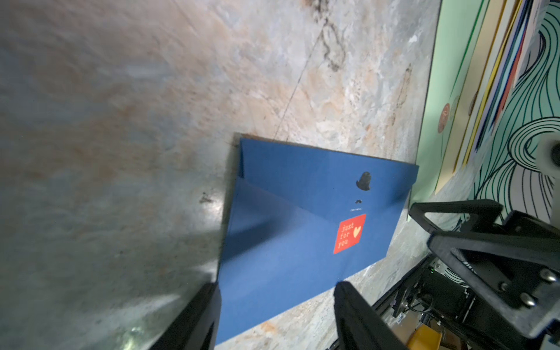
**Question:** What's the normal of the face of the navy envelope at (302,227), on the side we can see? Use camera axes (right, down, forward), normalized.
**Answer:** (0.59, 0.31, -0.75)

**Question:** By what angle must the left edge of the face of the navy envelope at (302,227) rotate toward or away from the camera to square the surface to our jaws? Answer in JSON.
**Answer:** {"turn": "away", "degrees": 35}

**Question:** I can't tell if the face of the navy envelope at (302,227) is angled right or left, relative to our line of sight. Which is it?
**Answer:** right

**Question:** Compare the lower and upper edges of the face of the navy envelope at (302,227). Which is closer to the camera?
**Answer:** upper

